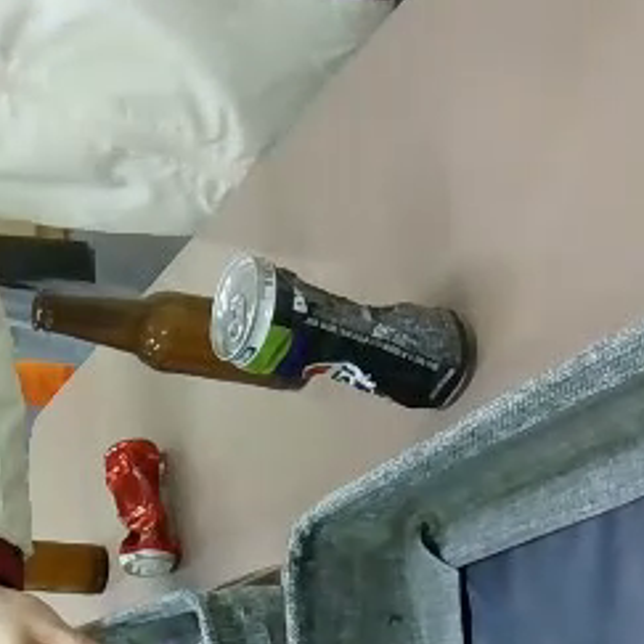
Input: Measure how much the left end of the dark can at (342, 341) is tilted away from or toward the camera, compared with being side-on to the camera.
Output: toward by 27 degrees
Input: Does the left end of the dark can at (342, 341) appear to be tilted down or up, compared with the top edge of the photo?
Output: up
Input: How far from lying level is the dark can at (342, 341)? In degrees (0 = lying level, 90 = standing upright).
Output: 86 degrees
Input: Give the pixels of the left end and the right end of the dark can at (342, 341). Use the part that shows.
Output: (211, 314) and (473, 370)
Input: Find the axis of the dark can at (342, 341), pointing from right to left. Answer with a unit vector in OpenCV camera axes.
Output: x=-0.89, y=-0.18, z=-0.42
